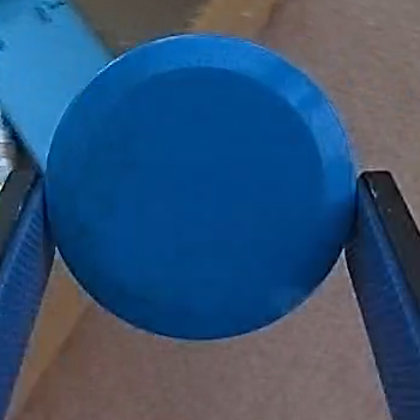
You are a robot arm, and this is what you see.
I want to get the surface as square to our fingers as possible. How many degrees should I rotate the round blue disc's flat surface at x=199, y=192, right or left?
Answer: Turn it right by 3°.
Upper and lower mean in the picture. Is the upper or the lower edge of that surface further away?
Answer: Lower.
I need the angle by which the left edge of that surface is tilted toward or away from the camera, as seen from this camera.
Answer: Away by 2°.
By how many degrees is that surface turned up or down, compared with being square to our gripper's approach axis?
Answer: Up by 19°.
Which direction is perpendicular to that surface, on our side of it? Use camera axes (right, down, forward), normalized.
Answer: x=-0.02, y=0.21, z=-0.98
